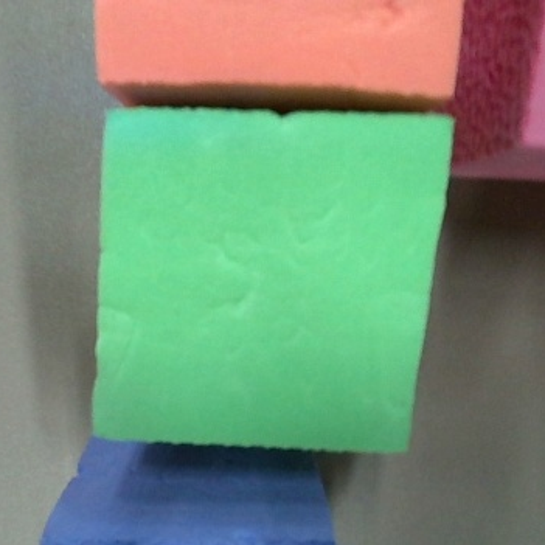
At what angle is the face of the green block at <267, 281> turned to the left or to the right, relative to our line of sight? right by 1°
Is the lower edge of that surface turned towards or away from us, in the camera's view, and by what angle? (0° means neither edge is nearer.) away by 5°
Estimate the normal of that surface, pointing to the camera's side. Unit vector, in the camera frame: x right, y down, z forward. (0.03, 0.07, -1.00)
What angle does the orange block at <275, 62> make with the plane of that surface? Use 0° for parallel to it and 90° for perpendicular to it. 0°
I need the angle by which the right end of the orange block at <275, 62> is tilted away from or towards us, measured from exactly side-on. away by 1°
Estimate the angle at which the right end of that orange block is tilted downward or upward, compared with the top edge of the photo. down by 1°
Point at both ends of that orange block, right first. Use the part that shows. <457, 65> and <97, 59>
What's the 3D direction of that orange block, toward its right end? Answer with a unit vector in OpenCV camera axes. (1.00, 0.03, 0.03)
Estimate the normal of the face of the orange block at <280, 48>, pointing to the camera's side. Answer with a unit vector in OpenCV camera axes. (0.04, 0.14, -0.99)
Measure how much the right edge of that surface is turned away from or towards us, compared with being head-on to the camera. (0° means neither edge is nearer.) away by 3°
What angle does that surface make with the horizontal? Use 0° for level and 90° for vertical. 2°
